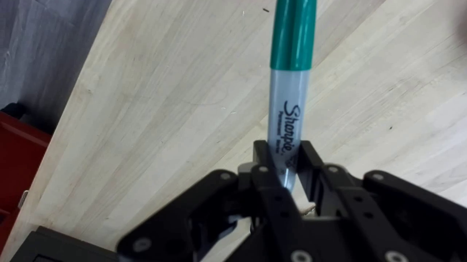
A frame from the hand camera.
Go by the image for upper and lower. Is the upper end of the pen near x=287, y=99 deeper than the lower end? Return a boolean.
False
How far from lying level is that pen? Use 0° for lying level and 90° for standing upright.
15 degrees.
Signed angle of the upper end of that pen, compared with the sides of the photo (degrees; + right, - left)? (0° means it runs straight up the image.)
5
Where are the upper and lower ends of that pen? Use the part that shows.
x=295, y=0 and x=279, y=189
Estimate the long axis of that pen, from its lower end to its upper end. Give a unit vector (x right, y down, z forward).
x=0.00, y=-0.92, z=-0.39
